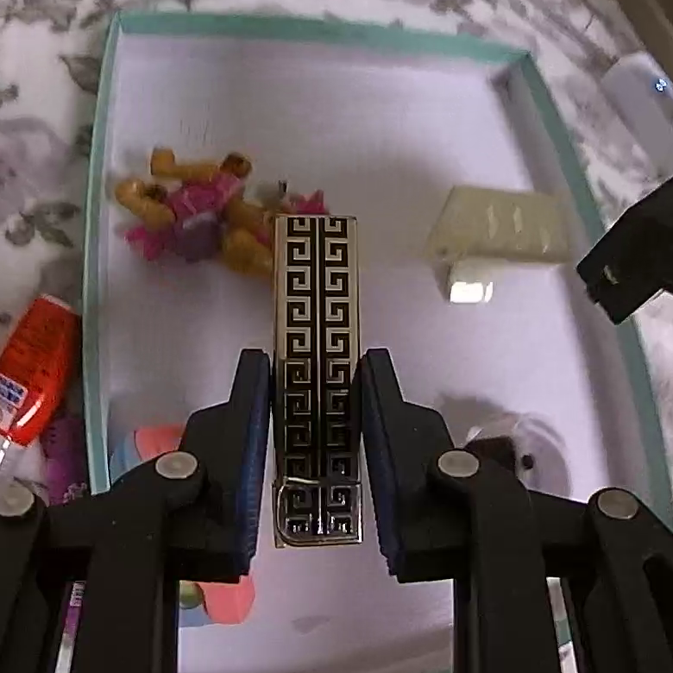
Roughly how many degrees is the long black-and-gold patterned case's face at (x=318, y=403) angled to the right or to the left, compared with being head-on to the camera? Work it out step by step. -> Normal (right, down, forward): [0.11, -0.11, -0.99]
Result: to the right by 4°
